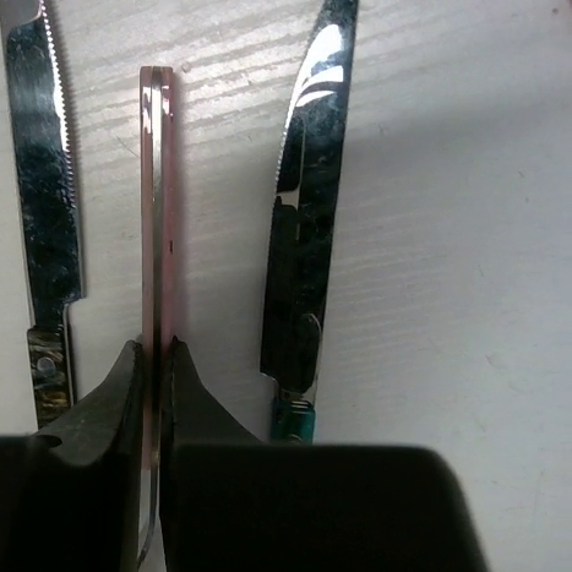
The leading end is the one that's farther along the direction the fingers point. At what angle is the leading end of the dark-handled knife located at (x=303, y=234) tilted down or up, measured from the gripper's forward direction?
up by 55 degrees
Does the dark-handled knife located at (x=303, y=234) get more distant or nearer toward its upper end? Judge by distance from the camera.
nearer
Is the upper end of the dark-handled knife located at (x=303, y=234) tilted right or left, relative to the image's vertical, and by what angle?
right by 6 degrees
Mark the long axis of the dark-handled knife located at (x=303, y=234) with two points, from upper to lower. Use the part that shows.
(x=327, y=0) and (x=280, y=440)
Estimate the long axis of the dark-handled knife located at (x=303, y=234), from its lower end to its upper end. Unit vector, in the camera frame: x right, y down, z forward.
[0.09, -0.97, -0.23]
